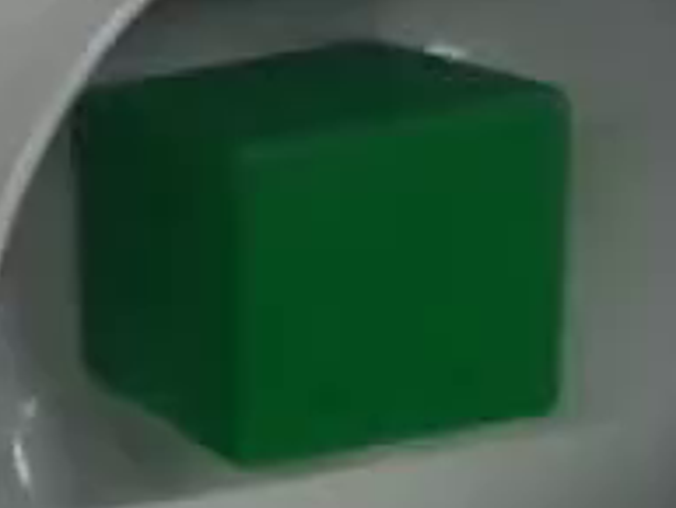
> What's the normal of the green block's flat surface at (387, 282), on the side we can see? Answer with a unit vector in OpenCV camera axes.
(0.51, 0.23, -0.83)
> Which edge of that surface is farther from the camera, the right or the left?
The right edge.
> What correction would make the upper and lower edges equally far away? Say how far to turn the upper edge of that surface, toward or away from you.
Turn it 16° away from me.
